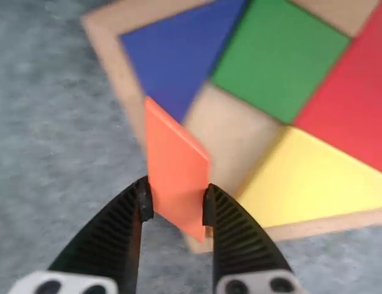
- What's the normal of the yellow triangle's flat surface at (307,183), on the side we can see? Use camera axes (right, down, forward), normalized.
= [-0.04, 0.44, -0.90]
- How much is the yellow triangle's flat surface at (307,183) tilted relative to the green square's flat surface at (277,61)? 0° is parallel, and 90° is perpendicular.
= 1°.
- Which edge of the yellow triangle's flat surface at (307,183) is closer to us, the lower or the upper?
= The upper edge.
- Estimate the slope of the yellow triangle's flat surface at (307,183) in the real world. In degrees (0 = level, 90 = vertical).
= 1°.
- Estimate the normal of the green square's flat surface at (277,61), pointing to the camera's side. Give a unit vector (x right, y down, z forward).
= [-0.04, 0.45, -0.89]
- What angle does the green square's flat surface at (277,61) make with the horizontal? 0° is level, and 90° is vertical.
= 0°.
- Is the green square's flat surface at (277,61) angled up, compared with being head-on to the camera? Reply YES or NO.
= NO
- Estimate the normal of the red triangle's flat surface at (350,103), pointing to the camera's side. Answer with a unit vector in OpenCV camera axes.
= [-0.02, 0.43, -0.90]
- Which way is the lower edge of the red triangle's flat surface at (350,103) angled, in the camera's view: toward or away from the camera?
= Away from the camera.
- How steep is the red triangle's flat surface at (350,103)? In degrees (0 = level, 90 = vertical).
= 2°.
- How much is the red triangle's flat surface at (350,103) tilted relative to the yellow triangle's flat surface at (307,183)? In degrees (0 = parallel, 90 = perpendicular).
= 1°.
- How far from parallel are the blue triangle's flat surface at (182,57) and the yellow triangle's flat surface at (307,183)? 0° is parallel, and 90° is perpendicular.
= 2°.
